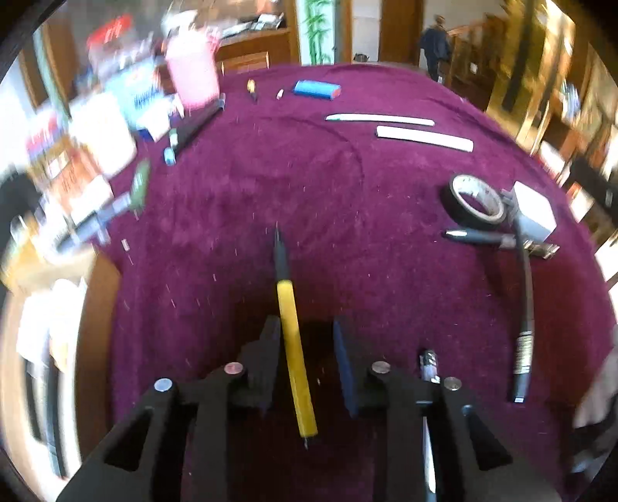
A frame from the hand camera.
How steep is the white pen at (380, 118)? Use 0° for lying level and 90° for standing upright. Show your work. Ends: right (434, 123); left (325, 117)
Axis, left to right (right, down, forward): (1.00, -0.06, -0.04)
Up: (-0.04, -0.55, -0.83)
Result: 1 degree.
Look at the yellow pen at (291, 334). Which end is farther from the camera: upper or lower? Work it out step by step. Ends: upper (276, 227); lower (309, 438)
Axis, lower to upper (right, down, forward): (-0.17, -0.80, 0.57)
Result: Upper.
